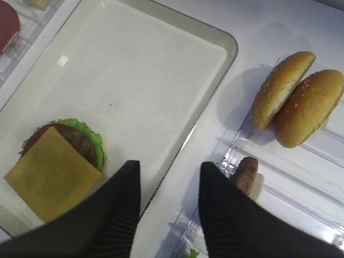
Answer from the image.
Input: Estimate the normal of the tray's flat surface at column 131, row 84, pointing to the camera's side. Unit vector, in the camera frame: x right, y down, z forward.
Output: x=-0.15, y=-0.24, z=-0.96
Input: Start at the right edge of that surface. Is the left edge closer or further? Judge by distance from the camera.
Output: Further
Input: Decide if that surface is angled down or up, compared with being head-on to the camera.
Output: Up
